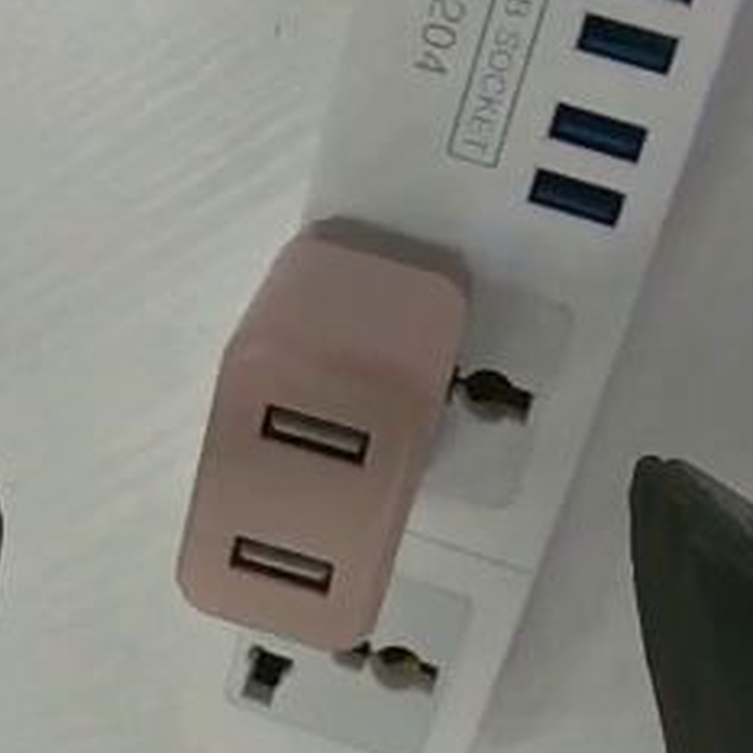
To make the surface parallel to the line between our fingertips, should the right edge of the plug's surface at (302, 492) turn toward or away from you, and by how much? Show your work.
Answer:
Normal (right, down, forward): [-0.14, 0.39, -0.91]
Line between the fingertips: [1.00, 0.00, 0.04]
Result: Turn it 10° away from me.
